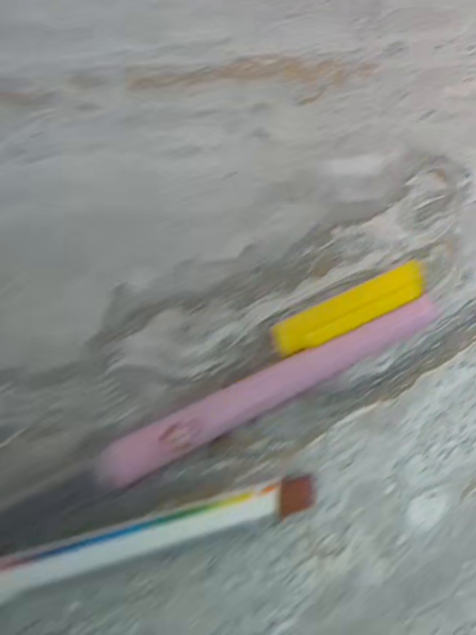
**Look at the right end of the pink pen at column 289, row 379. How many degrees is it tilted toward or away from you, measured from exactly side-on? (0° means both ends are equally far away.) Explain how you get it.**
Ends: right column 435, row 305; left column 95, row 476
Axis, left to right (right, down, forward): (0.92, -0.37, -0.10)
Result: toward by 5°

